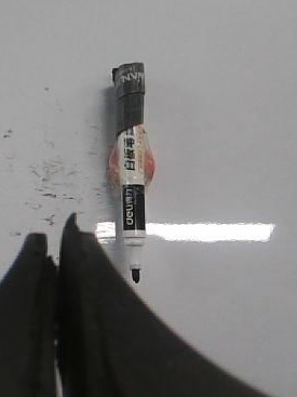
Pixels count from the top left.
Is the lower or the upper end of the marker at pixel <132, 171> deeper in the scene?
upper

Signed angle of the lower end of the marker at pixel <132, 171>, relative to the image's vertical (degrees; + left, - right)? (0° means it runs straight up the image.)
-1

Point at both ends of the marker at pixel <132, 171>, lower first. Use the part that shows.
<134, 281> and <130, 63>

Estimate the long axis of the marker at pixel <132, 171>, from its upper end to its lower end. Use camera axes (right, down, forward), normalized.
[0.02, 0.99, -0.14]

